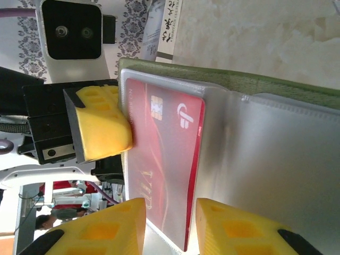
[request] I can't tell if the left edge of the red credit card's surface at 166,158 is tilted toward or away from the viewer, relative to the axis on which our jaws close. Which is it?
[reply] Away
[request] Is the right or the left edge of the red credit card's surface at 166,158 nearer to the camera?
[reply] Right
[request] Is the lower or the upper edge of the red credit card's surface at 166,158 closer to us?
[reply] Upper
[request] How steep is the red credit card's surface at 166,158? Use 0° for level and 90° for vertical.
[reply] 24 degrees
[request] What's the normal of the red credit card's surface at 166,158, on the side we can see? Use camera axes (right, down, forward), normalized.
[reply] (-0.74, 0.20, -0.64)
